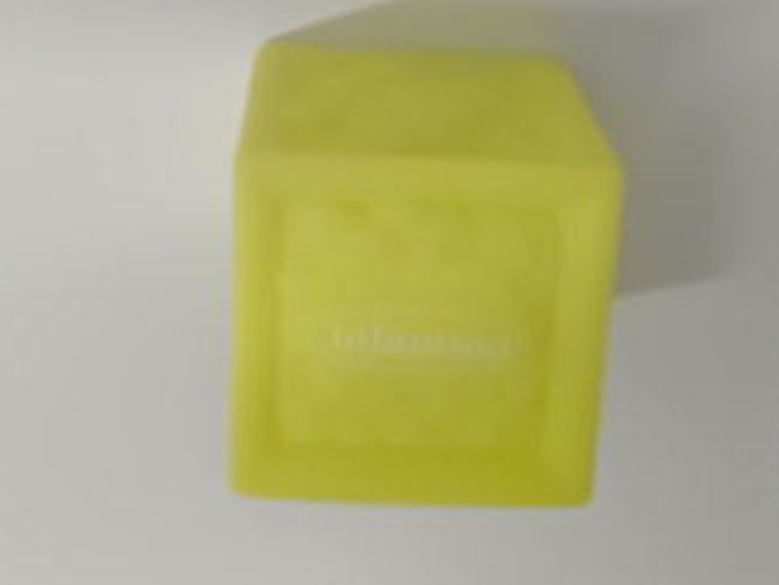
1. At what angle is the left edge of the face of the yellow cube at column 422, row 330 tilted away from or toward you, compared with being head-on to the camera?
toward by 6 degrees
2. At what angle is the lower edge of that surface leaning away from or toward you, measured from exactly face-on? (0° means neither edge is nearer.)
away by 28 degrees
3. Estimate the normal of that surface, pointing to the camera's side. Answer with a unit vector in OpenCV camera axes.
(0.06, 0.44, -0.90)
